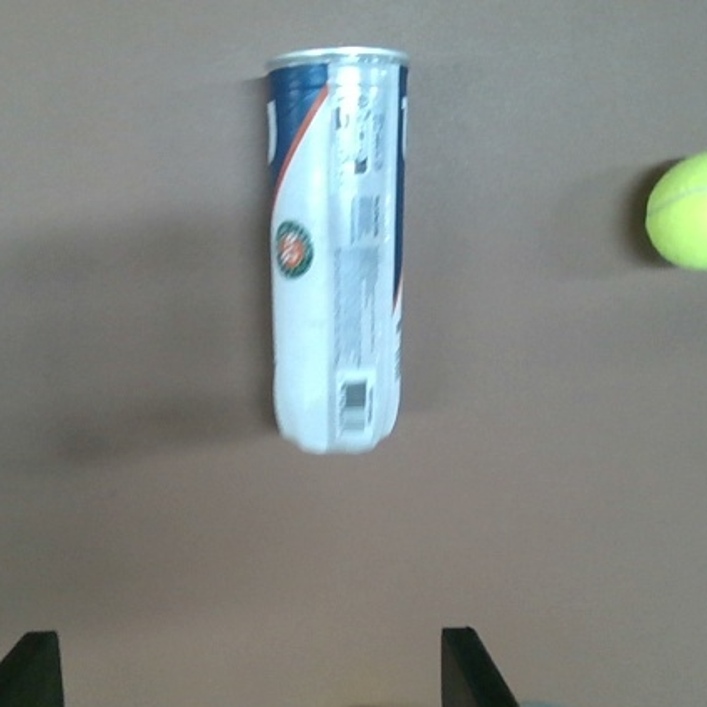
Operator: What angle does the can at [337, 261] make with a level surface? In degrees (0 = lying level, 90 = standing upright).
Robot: 1°
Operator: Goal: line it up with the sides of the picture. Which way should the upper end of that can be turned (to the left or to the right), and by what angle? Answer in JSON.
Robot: {"turn": "none", "degrees": 0}
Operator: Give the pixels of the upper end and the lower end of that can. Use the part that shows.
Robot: [337, 47] and [338, 452]
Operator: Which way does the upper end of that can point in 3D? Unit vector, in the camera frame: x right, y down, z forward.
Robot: [0.00, -0.97, -0.23]
